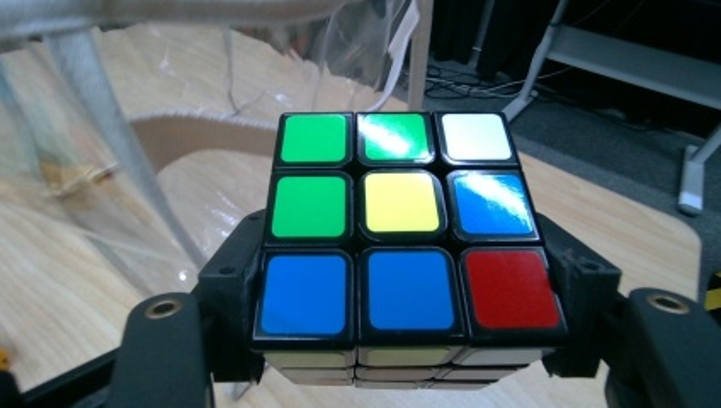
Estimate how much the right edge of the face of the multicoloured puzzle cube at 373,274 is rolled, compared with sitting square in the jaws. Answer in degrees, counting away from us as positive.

0

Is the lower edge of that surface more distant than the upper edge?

No.

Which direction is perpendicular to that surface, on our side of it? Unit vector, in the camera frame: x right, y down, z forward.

[0.00, -0.53, -0.85]

